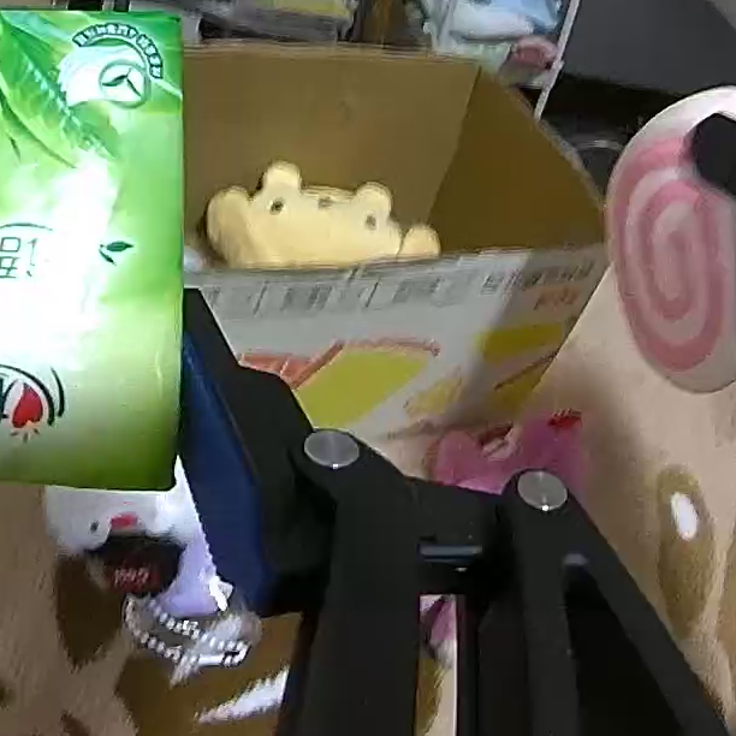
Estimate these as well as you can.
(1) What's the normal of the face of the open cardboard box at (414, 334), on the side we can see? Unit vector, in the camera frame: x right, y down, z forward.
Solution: [0.29, 0.79, -0.53]
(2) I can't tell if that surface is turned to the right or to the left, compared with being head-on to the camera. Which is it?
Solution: right
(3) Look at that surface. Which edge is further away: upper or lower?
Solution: lower
